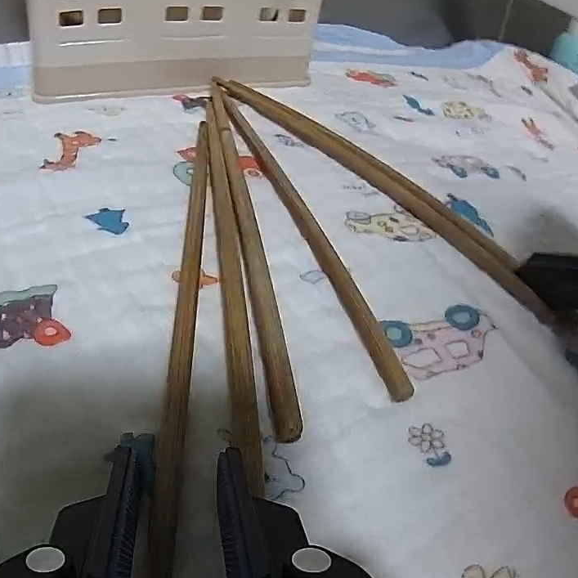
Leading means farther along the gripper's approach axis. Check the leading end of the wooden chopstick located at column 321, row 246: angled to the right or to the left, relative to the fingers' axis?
left
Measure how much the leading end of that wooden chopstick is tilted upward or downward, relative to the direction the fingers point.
up by 36°
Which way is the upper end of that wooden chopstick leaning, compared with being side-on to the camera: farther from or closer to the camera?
farther
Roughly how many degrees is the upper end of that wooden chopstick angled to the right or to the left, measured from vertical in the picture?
left by 31°
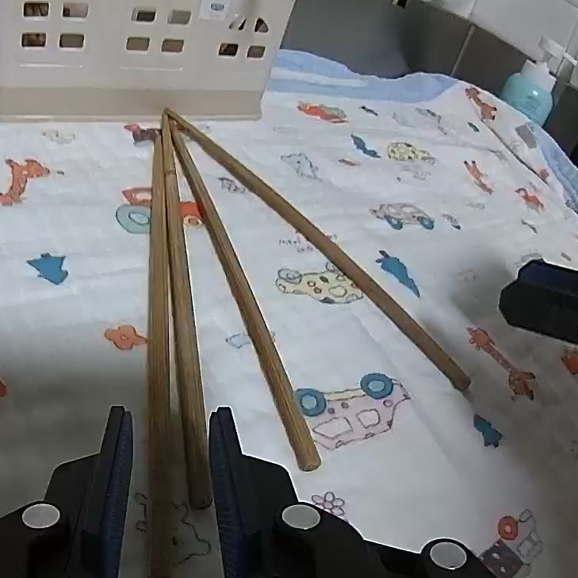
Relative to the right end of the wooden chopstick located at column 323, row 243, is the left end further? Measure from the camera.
yes
